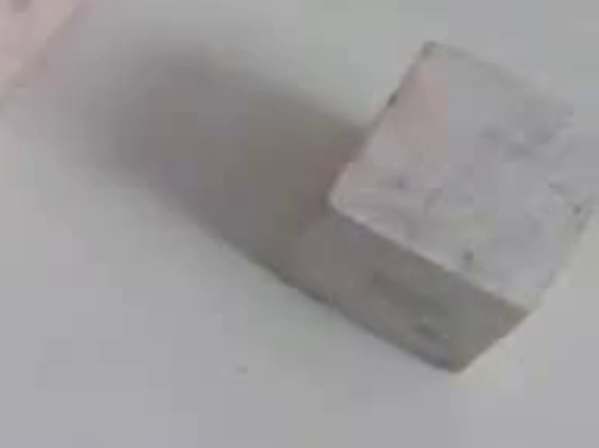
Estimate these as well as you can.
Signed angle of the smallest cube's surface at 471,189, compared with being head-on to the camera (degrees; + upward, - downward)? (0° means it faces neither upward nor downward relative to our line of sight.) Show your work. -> Normal (right, down, forward): (0.19, -0.37, -0.91)
Result: 24
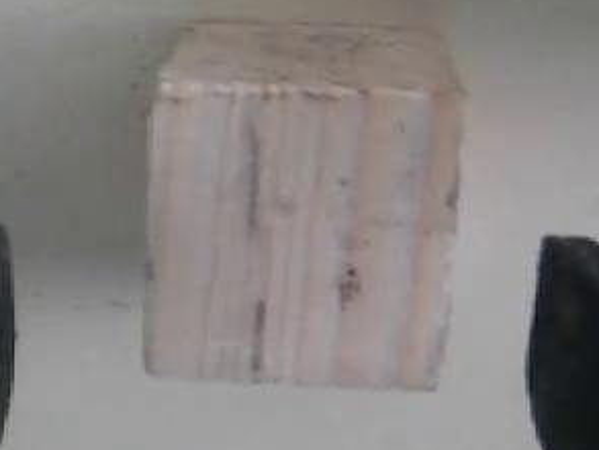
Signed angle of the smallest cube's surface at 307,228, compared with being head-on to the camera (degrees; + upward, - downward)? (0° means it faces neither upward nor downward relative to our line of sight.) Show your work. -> Normal (right, down, forward): (-0.01, 0.37, -0.93)
Result: -22
